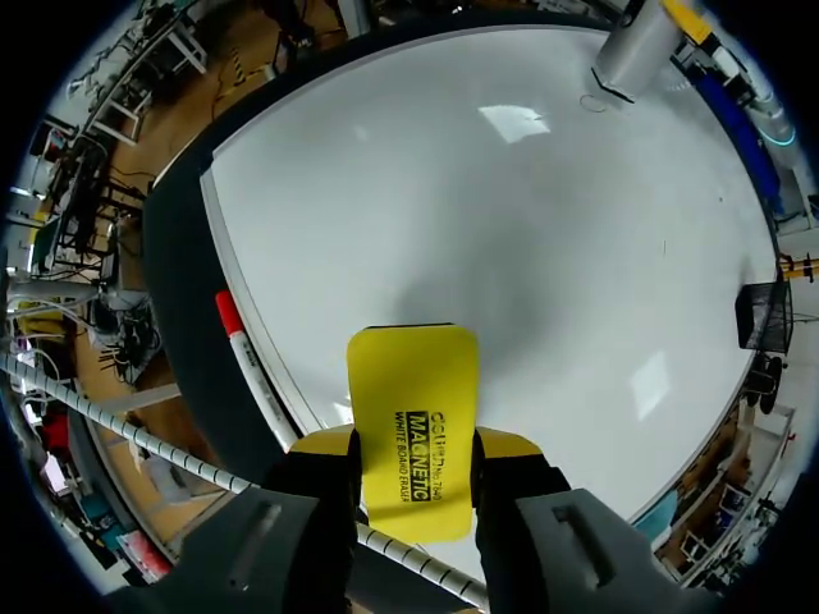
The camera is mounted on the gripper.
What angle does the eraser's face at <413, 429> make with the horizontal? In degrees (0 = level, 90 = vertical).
4 degrees

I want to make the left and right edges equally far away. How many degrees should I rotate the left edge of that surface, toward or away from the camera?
turn it away from the camera by 1 degree

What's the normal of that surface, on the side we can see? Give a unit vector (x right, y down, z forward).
x=0.00, y=-0.06, z=-1.00

